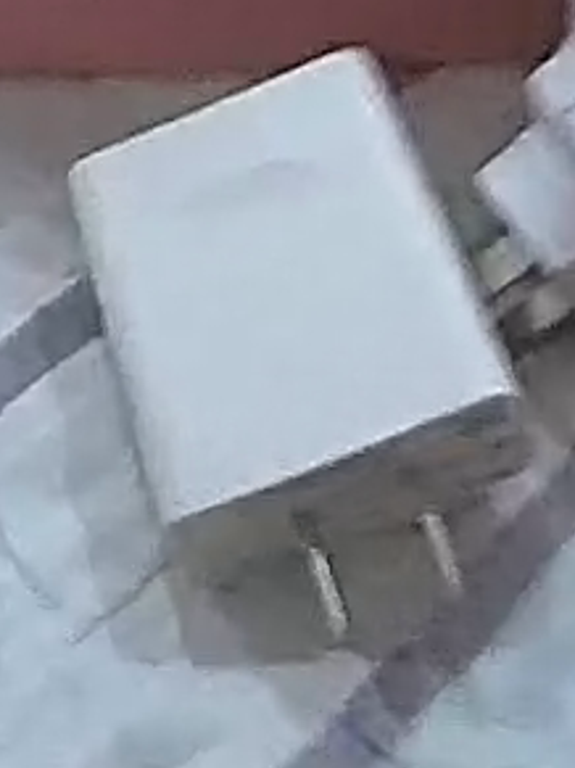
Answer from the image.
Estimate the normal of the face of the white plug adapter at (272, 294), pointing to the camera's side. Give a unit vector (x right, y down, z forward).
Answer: x=-0.24, y=-0.41, z=-0.88
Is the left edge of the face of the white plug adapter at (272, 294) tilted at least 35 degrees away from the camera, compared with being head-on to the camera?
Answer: No.
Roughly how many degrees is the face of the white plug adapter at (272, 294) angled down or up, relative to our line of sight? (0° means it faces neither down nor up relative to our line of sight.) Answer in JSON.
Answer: {"direction": "up", "degrees": 28}
